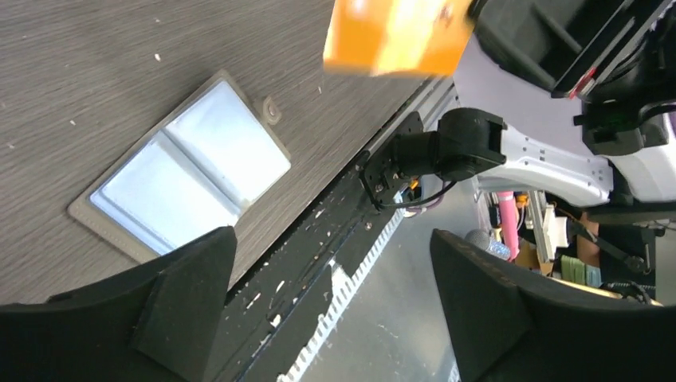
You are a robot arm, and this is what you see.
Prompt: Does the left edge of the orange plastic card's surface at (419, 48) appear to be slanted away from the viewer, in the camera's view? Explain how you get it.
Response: Normal (right, down, forward): (0.59, 0.47, -0.66)
Result: no

